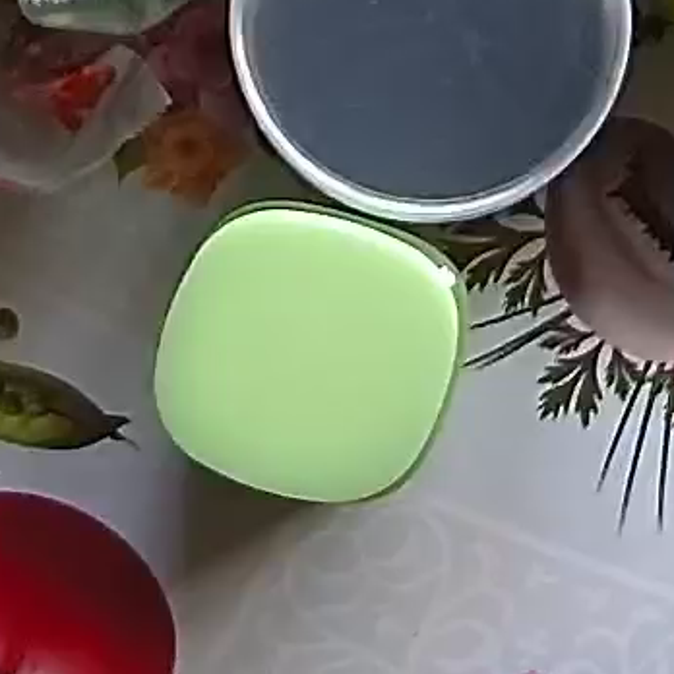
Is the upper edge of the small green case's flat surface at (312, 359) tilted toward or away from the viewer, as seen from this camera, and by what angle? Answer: 2° toward
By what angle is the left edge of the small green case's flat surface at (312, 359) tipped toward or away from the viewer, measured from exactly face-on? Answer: 2° away
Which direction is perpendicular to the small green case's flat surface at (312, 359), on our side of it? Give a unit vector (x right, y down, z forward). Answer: [-0.02, 0.01, -1.00]
